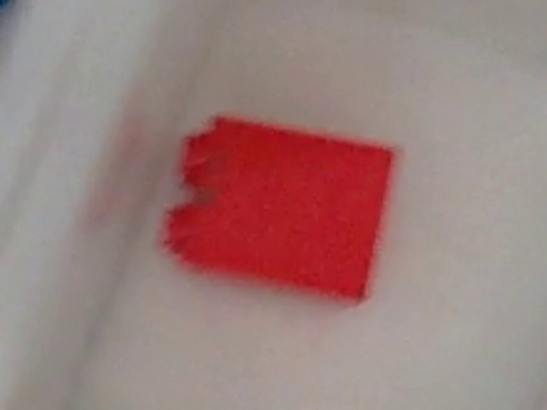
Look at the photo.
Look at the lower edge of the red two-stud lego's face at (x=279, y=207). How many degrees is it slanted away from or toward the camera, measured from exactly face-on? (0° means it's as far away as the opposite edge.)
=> Toward the camera by 8°
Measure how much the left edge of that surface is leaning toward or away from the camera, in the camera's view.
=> Toward the camera by 3°
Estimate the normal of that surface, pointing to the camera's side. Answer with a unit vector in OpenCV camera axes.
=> (0.04, -0.14, -0.99)
